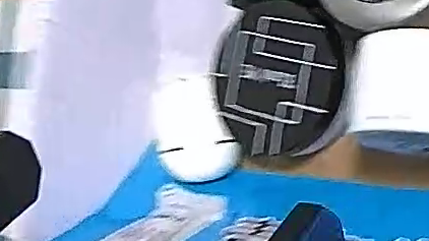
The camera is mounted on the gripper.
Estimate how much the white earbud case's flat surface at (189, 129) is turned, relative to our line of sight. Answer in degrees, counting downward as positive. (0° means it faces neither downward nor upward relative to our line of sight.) -8
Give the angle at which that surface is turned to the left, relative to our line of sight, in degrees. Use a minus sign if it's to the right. 18
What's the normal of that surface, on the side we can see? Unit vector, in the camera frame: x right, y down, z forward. x=-0.27, y=-0.14, z=-0.95
